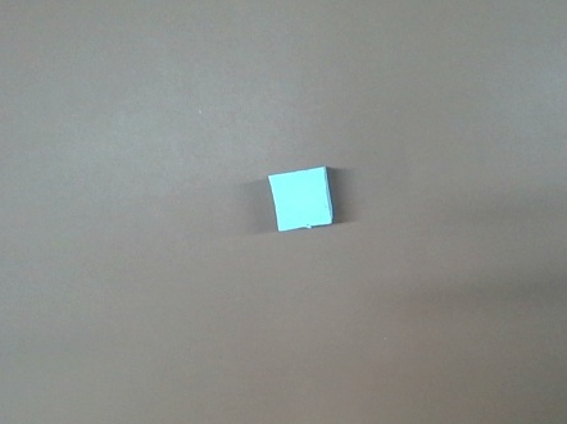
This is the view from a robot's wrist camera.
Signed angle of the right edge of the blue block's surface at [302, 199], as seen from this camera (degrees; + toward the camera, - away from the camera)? 5
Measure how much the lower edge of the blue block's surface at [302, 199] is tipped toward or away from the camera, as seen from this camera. Away from the camera by 4°.
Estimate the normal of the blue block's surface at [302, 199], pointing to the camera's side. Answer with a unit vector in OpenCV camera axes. [-0.12, 0.10, -0.99]
